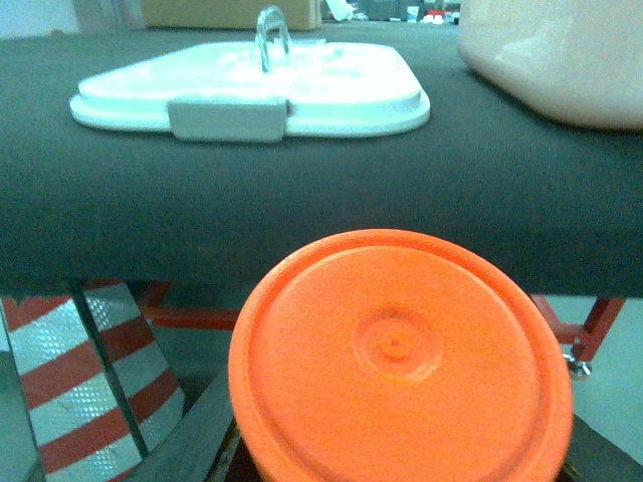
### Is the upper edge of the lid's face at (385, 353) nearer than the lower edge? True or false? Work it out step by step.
Normal (right, down, forward): (0.00, -0.44, -0.90)
Result: false

